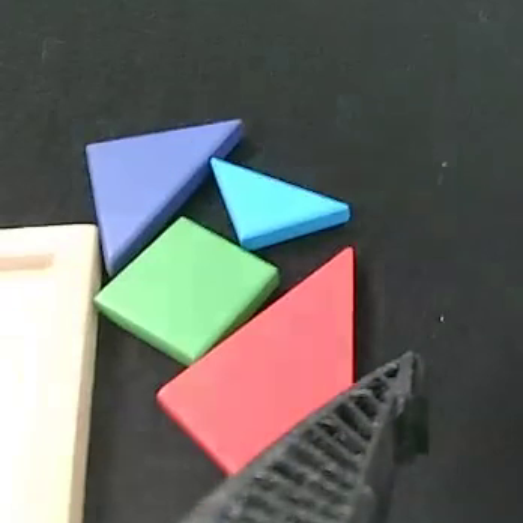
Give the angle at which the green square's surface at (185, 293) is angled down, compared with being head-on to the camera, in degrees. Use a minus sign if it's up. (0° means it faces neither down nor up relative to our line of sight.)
-27
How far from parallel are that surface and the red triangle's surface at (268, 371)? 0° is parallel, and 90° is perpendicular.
1°
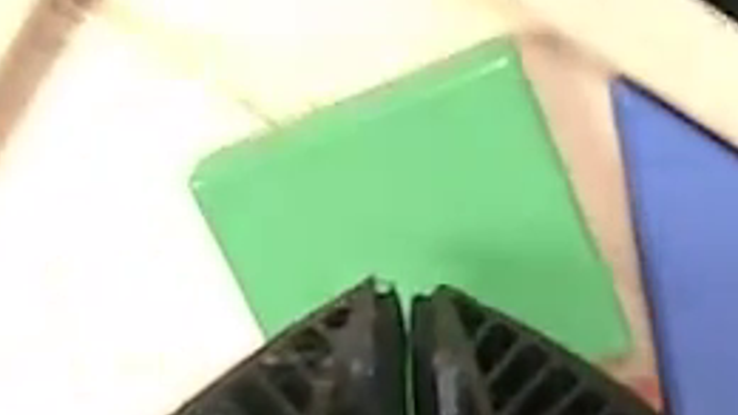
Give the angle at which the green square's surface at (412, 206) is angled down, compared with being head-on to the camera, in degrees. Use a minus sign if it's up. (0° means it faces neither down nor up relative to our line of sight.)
20
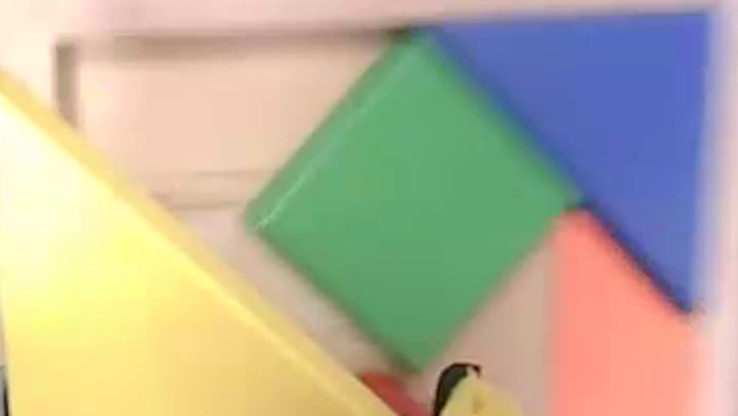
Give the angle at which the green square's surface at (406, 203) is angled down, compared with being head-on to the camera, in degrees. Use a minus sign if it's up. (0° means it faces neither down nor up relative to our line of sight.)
9
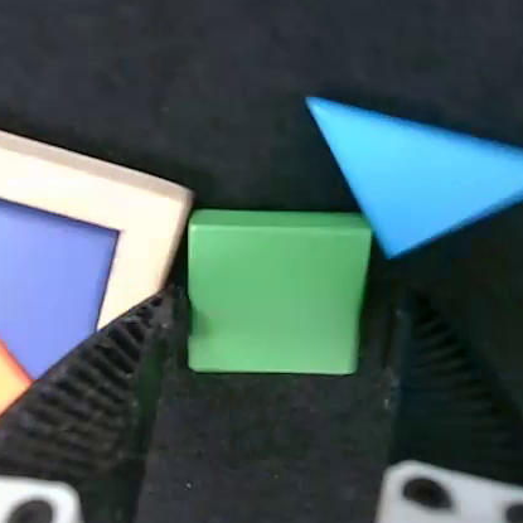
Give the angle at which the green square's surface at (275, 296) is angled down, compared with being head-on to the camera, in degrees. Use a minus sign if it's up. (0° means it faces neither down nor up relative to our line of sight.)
30
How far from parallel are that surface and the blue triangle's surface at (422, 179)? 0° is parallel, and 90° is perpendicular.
4°
